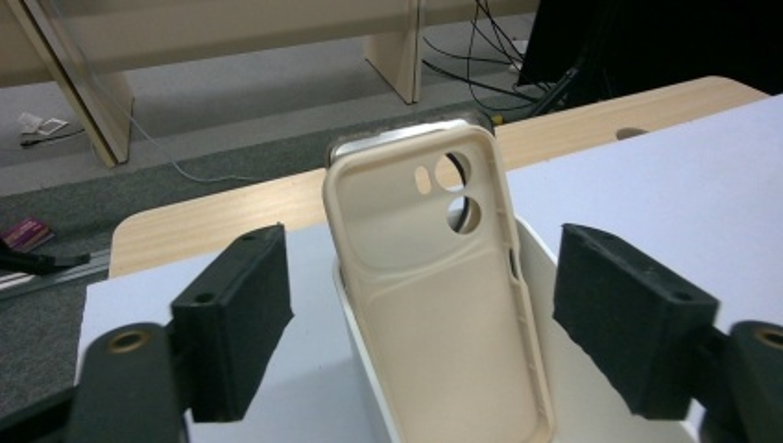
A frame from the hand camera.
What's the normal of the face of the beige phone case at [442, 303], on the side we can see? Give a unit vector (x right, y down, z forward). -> [0.32, 0.09, -0.94]
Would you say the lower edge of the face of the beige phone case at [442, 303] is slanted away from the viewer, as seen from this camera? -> Yes
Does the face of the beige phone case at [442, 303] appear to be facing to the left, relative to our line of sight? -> No
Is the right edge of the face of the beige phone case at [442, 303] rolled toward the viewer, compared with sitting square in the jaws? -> No
